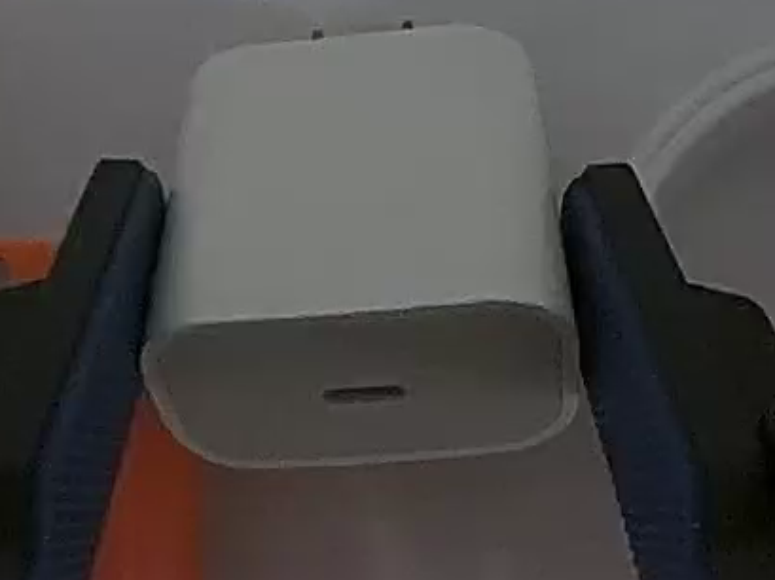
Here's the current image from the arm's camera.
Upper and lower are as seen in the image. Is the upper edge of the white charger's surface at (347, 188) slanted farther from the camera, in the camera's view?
Yep
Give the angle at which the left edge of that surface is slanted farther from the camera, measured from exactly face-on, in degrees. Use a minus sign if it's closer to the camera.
7
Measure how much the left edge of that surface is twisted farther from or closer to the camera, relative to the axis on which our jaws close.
6° farther from the camera
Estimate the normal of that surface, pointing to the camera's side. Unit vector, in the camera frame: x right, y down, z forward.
(-0.08, -0.47, -0.88)
